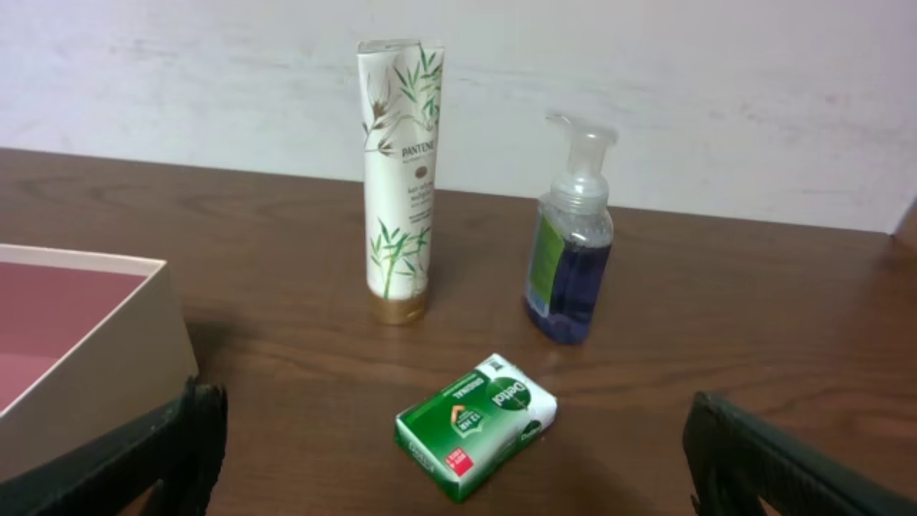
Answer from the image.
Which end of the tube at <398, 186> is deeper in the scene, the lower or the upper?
lower
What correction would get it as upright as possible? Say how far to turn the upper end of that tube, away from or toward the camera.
turn it toward the camera by 3 degrees
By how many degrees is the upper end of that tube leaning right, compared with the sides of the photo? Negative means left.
1
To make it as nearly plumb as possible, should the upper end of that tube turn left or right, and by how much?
turn it left by 1 degree
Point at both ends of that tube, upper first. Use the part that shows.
<402, 38> and <394, 323>
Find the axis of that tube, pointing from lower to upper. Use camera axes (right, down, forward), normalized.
(0.08, -0.88, -0.47)
